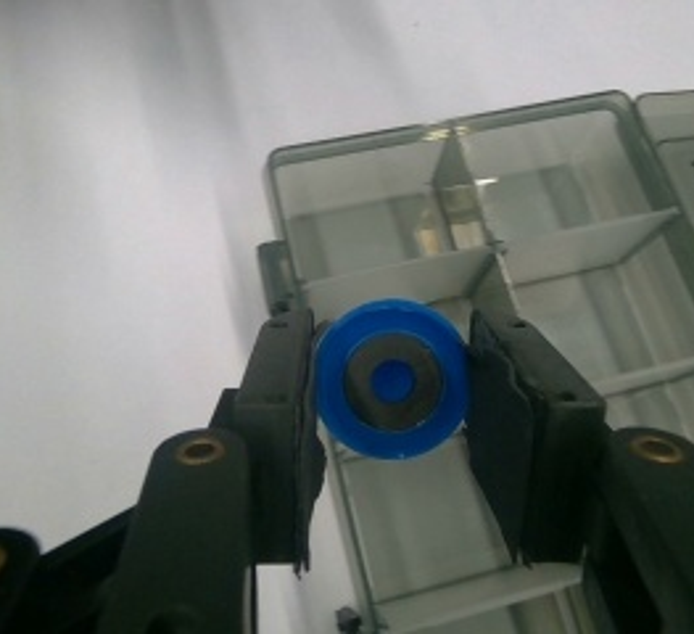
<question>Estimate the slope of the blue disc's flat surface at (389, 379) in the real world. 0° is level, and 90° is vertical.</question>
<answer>26 degrees</answer>
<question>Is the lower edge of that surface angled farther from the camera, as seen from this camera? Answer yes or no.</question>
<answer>yes</answer>
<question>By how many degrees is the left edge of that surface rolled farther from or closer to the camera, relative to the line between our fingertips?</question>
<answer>3 degrees farther</answer>
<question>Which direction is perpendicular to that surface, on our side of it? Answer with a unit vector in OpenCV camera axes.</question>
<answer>[-0.04, 0.11, -0.99]</answer>
